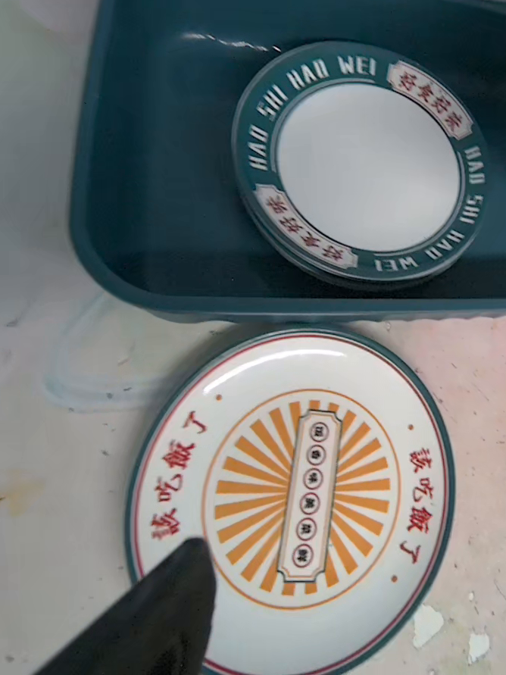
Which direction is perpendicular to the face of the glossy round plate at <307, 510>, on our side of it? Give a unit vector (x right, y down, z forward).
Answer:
[0.00, -0.26, -0.97]
